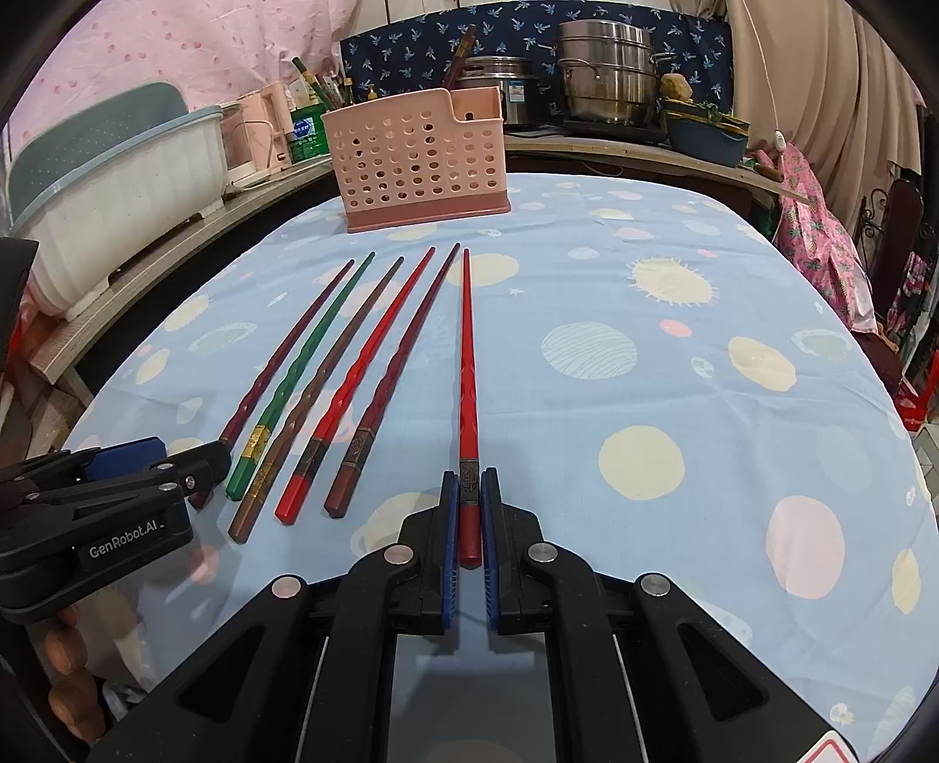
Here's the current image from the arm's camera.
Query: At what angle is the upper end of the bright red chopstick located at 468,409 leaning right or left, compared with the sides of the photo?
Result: 1° left.
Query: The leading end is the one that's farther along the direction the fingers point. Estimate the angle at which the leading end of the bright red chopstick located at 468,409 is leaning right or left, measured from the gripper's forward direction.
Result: 1° left.
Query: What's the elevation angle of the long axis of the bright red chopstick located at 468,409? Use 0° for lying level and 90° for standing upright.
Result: 1°.
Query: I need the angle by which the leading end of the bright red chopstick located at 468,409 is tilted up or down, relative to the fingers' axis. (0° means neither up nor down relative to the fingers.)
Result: 29° up.
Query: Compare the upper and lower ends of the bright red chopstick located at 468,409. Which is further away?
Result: The upper end.
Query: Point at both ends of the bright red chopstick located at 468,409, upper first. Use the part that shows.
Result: 466,249 and 471,569
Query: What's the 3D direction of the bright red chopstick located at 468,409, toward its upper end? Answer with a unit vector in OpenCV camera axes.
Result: [-0.01, -0.67, 0.75]
